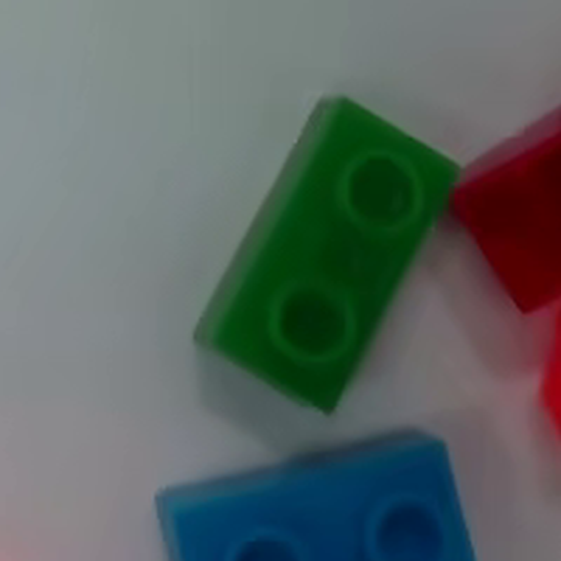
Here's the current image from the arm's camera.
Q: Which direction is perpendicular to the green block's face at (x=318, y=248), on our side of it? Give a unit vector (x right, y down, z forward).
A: (0.19, 0.00, -0.98)
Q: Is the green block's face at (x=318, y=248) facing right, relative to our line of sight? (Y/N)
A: Y
